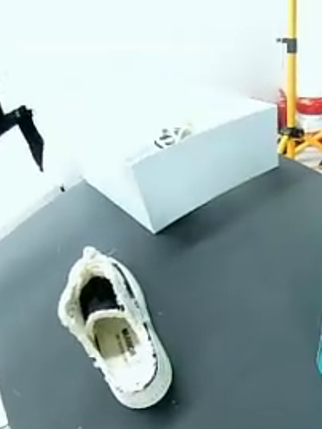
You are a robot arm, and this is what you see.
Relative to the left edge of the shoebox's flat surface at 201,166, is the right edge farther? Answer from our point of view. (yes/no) yes
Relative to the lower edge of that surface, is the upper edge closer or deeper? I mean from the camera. closer
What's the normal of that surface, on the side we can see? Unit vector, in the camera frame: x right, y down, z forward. x=0.49, y=0.38, z=-0.78
